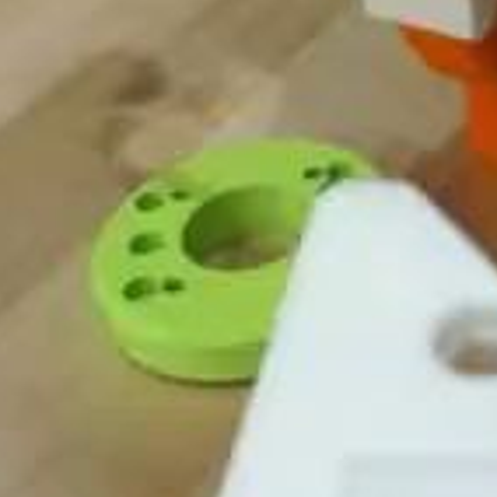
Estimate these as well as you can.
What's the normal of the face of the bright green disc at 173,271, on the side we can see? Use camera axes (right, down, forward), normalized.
[-0.18, -0.72, -0.67]
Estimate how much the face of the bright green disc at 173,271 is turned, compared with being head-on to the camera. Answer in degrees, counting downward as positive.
-47
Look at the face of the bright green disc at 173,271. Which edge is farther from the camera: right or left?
the left edge
